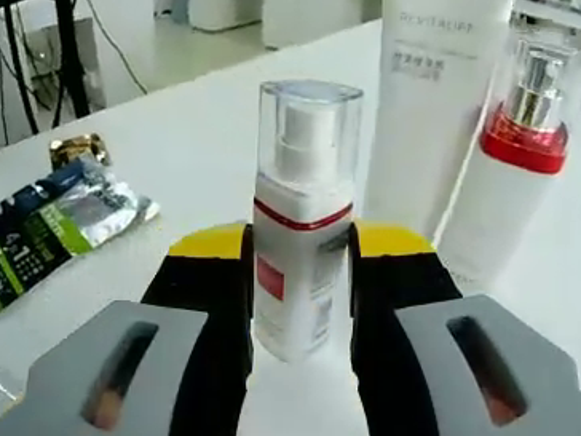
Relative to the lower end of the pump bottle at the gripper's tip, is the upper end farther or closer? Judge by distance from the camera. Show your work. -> Ends: upper x=315, y=80; lower x=286, y=363
Axis, lower to upper (right, down, forward): [0.07, -0.85, -0.53]
Result: closer
